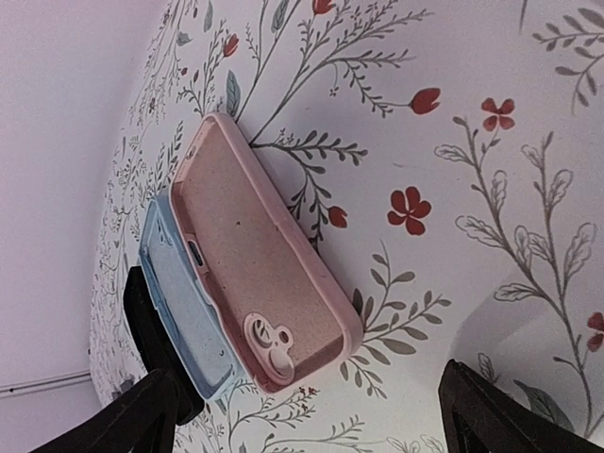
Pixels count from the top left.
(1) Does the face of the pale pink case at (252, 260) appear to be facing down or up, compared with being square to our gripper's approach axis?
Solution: Up
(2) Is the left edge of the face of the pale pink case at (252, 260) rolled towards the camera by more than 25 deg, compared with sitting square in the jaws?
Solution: No
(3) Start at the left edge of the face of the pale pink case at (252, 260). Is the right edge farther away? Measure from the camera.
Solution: No
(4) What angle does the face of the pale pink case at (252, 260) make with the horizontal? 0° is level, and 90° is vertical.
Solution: 1 deg
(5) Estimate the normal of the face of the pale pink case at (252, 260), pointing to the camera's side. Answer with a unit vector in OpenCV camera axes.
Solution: [-0.66, 0.06, -0.75]
